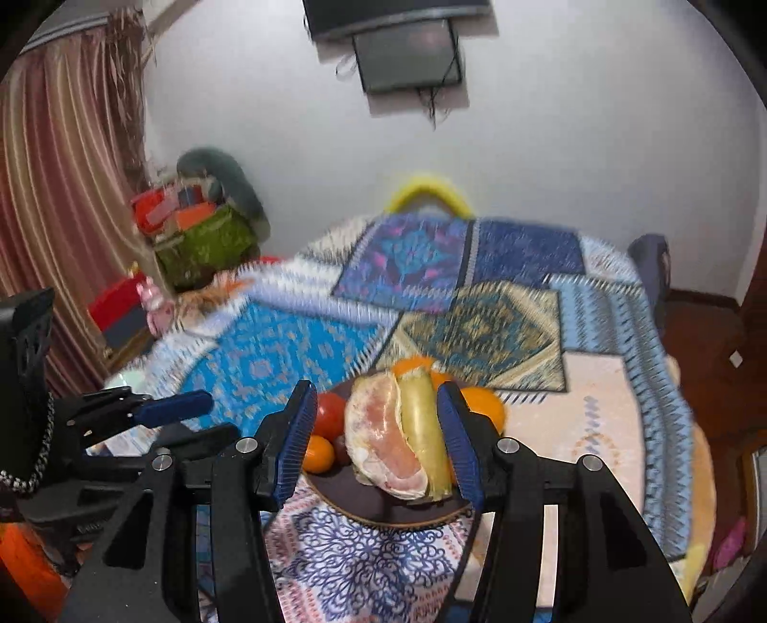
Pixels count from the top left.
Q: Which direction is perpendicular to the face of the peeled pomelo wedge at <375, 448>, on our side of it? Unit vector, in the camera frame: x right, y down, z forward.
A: [-0.20, -0.71, -0.68]
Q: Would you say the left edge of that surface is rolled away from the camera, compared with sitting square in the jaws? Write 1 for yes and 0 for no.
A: 1
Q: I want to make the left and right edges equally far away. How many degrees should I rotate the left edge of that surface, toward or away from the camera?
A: turn it 13 degrees toward the camera
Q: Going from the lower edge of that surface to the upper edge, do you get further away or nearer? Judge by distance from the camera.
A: further away
